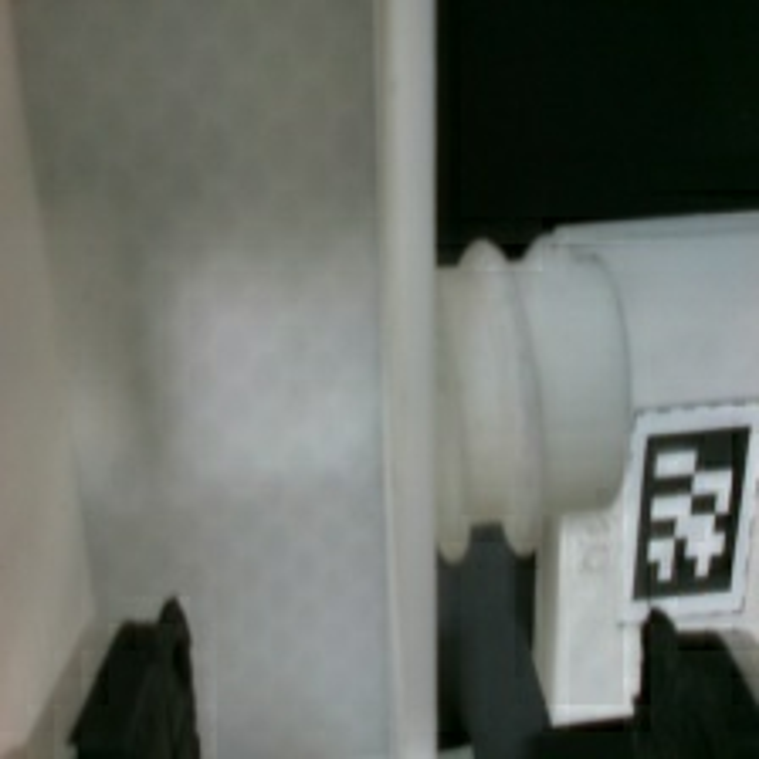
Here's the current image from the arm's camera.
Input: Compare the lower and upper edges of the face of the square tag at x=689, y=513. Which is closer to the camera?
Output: upper
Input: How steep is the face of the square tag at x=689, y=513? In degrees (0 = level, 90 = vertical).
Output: 1°
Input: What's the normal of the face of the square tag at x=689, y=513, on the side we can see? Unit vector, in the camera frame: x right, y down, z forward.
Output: (0.06, 0.34, -0.94)
